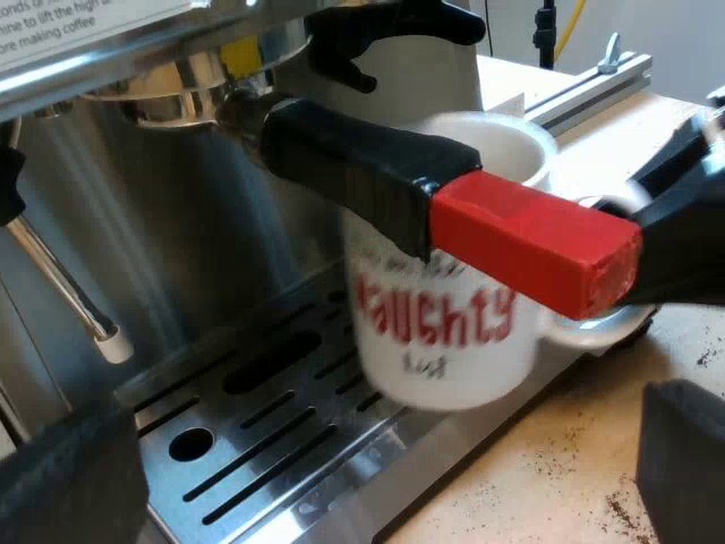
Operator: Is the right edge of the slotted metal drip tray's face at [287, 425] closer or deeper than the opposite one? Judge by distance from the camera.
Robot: Closer.
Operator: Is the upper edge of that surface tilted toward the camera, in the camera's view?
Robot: No.
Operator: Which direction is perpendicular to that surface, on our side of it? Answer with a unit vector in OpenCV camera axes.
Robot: x=-0.11, y=-0.82, z=-0.56
